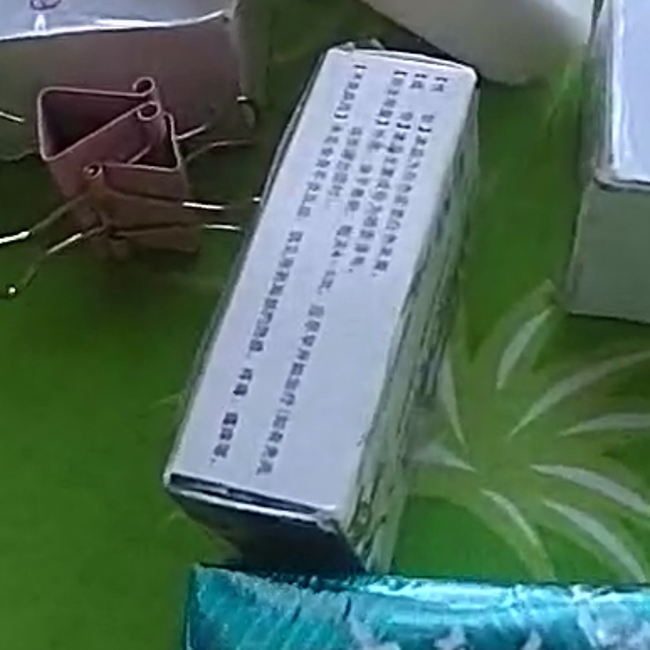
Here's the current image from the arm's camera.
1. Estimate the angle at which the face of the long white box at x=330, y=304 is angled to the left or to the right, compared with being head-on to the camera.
8° to the left.
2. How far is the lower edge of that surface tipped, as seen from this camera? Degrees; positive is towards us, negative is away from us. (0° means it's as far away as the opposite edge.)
28
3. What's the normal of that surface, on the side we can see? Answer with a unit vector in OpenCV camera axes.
(-0.13, -0.45, -0.88)
